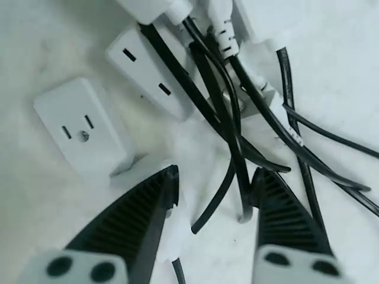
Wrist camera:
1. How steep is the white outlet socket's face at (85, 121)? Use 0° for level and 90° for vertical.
4°.
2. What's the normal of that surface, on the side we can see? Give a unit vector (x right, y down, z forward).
[0.03, 0.27, -0.96]
